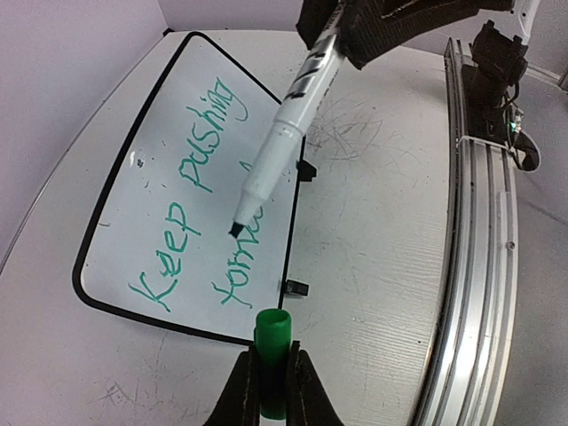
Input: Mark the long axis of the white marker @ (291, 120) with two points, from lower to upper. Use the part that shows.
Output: (235, 237) and (349, 6)
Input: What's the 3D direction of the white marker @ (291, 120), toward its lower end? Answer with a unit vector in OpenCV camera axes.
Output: (-0.44, 0.89, 0.09)
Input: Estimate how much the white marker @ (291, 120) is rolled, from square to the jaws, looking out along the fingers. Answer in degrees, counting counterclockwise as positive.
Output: -28
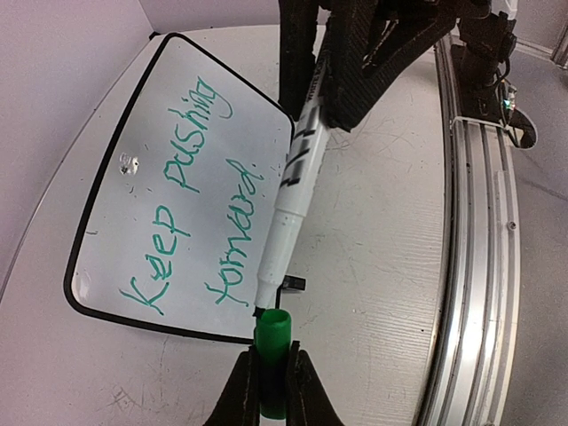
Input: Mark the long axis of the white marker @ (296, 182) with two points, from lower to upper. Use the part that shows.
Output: (264, 309) and (326, 55)
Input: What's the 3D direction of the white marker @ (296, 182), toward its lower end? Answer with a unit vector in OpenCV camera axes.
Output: (-0.24, 0.97, 0.10)
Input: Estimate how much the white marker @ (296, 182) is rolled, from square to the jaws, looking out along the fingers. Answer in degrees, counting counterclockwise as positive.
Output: -15
